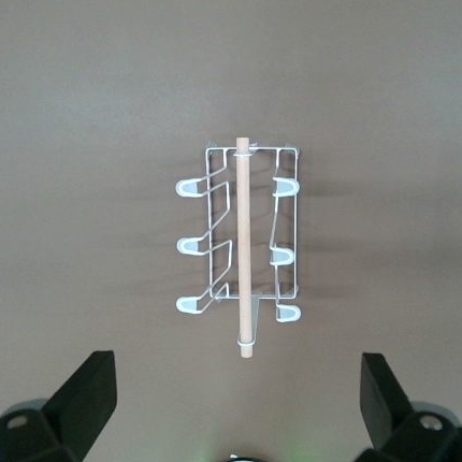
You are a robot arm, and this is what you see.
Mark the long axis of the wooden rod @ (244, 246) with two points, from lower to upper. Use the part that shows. (246, 357) and (241, 138)
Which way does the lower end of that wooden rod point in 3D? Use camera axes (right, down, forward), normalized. x=0.03, y=0.98, z=0.21
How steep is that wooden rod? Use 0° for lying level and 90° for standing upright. 0 degrees
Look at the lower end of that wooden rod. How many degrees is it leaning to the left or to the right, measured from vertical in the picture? Right by 1 degree
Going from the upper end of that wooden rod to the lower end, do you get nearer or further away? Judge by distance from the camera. Further away
